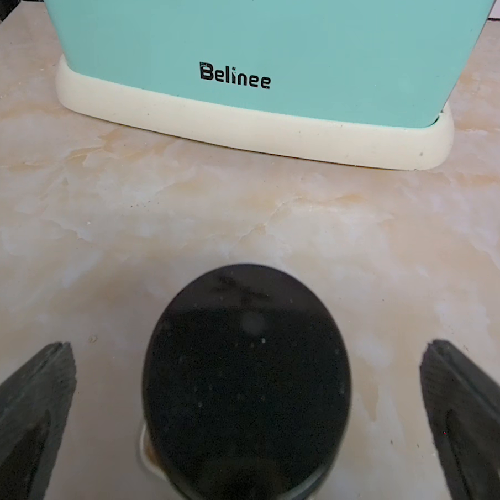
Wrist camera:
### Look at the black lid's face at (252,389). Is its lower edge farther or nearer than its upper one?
nearer

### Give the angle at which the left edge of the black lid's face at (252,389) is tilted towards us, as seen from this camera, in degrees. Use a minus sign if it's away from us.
4

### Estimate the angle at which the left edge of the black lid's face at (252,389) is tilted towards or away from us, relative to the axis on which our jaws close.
towards by 3°

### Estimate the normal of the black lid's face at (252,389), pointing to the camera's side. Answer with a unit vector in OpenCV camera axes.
[0.07, -0.47, -0.88]

